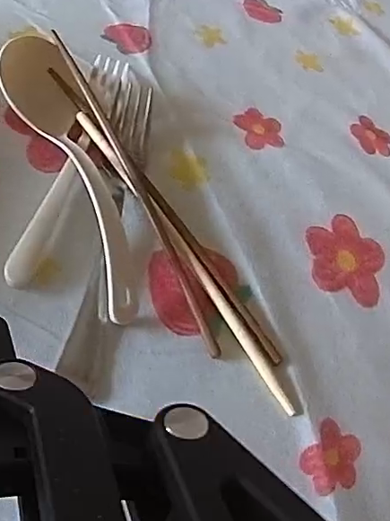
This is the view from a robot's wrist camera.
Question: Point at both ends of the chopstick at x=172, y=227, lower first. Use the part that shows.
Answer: x=291, y=417 and x=34, y=45

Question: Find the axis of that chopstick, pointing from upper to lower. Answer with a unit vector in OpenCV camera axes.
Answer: x=0.57, y=0.80, z=-0.20

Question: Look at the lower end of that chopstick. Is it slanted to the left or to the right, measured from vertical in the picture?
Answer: Right

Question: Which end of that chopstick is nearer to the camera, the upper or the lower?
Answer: Lower

